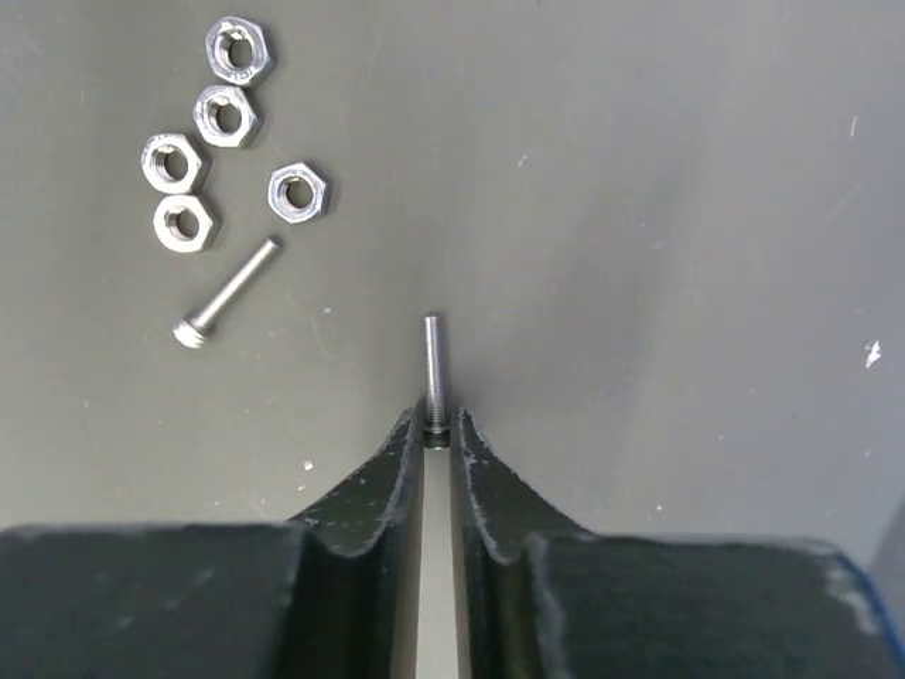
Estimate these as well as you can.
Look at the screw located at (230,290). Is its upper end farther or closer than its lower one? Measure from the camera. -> closer
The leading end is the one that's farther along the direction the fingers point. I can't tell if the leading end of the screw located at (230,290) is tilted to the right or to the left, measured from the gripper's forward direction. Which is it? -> right
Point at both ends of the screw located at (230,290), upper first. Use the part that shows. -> (277,239) and (181,342)
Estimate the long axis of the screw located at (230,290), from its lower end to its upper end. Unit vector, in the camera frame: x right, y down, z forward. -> (0.72, -0.67, -0.19)
